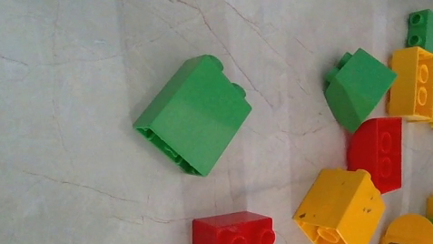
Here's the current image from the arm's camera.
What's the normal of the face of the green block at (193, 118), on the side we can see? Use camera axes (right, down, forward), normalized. [0.55, -0.04, -0.84]
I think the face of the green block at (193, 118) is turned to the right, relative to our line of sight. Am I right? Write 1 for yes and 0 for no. 1
